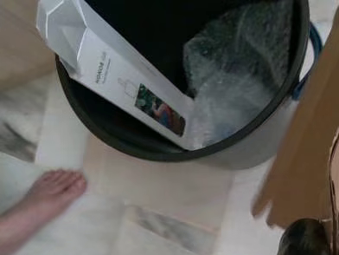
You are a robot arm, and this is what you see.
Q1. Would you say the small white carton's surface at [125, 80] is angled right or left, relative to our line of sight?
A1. Right

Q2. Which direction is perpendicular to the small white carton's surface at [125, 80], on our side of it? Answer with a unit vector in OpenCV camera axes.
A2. x=0.83, y=-0.02, z=-0.56

